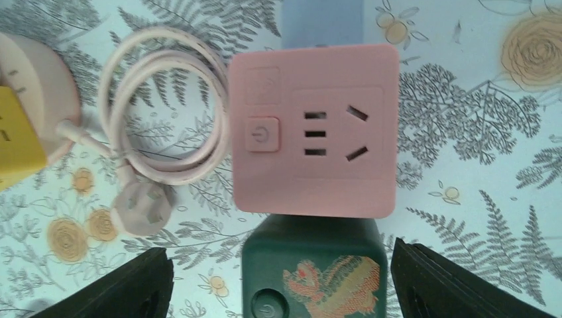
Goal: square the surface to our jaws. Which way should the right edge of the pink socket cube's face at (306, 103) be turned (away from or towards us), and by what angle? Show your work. Normal (right, down, forward): [-0.19, 0.11, -0.98]
Line between the fingertips: [1.00, -0.01, -0.04]
Result: turn it 9° away from us
